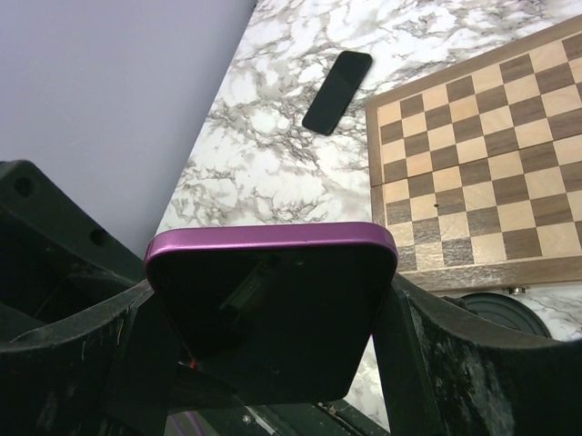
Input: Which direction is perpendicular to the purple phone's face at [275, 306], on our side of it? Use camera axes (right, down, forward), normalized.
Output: (0.04, 0.70, -0.72)
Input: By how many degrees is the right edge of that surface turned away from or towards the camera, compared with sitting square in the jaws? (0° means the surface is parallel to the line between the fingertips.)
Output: away by 2 degrees
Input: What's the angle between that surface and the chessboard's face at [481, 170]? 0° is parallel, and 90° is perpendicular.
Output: 72 degrees
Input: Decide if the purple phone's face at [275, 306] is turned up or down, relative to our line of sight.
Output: down
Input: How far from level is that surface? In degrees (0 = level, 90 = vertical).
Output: 74 degrees
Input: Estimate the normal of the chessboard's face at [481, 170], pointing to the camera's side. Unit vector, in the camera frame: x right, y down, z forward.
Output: (-0.59, -0.29, -0.75)
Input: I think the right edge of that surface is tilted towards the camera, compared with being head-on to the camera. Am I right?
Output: yes
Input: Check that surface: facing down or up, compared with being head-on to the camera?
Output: up
